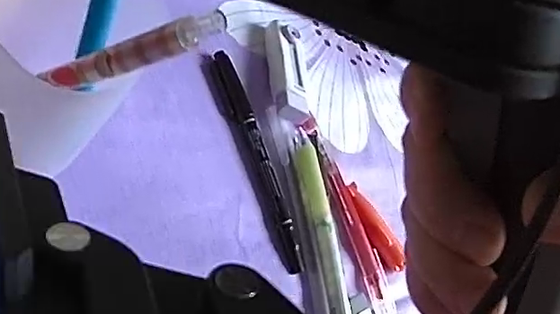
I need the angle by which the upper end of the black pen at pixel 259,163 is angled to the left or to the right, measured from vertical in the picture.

20° left

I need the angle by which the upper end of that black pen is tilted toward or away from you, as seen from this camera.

11° away

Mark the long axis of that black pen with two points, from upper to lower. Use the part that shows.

215,52 and 295,275

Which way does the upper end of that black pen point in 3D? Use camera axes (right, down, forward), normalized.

x=-0.39, y=-0.90, z=0.18

